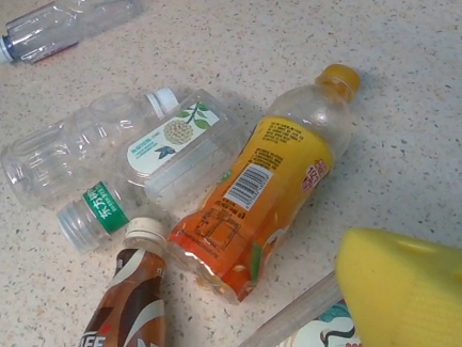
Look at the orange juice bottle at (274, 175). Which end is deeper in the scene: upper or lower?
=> the upper end
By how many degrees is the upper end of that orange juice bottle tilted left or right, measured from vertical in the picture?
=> right by 34°
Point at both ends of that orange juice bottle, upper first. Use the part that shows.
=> (346, 66) and (201, 281)
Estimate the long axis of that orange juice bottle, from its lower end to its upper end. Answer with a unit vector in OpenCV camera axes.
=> [0.54, -0.75, 0.38]
